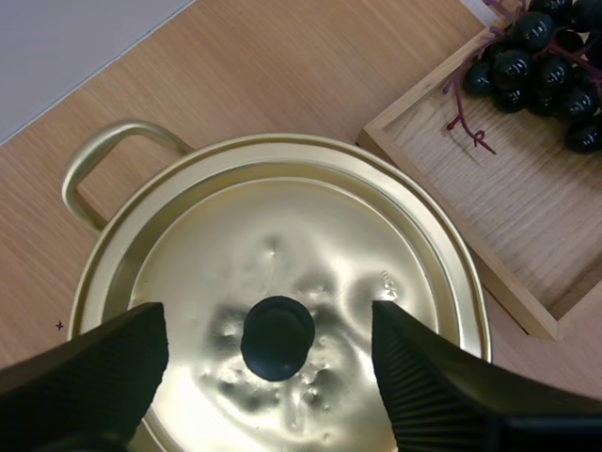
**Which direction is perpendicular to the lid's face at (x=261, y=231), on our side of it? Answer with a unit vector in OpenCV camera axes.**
(0.00, -0.20, -0.98)

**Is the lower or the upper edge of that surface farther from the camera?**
Upper.

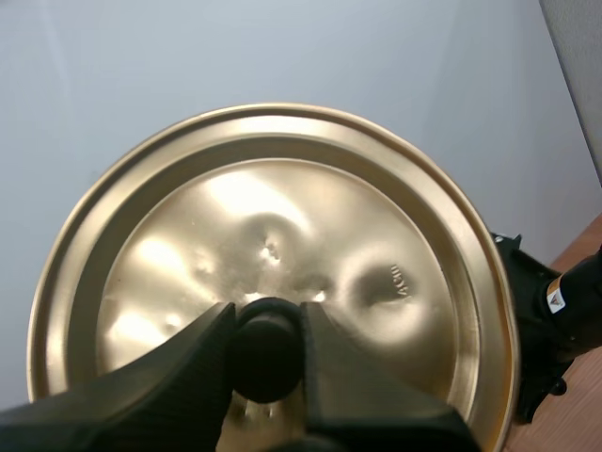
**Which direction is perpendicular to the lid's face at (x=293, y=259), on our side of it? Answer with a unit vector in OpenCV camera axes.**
(-0.05, -0.11, -0.99)

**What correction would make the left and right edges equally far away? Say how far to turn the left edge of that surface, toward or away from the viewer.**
Turn it toward the viewer by 4°.

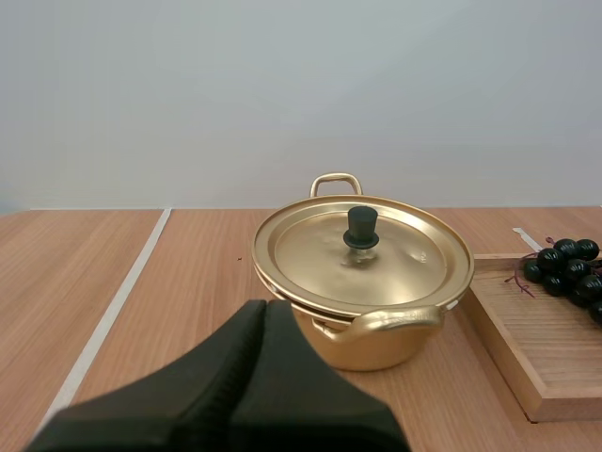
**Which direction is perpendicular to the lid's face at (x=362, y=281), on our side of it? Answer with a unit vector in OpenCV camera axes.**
(0.01, -0.88, -0.48)

